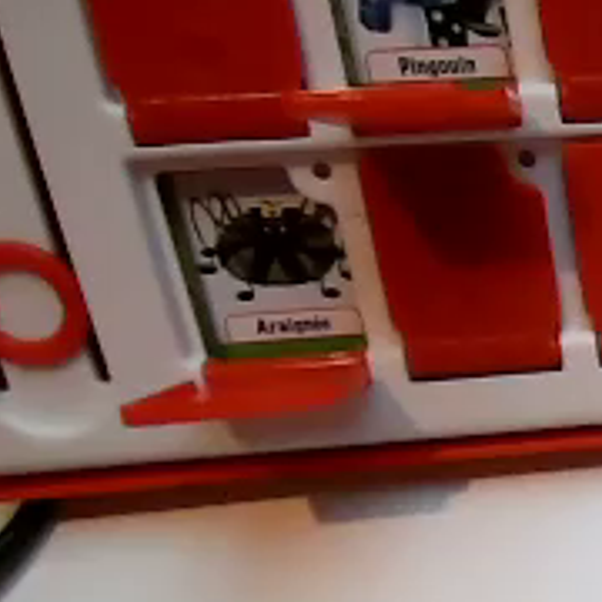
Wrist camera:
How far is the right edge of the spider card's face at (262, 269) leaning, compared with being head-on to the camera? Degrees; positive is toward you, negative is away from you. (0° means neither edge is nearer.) 19
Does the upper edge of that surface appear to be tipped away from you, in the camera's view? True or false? false
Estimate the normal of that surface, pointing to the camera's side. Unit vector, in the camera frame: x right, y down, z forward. [-0.29, 0.25, -0.92]
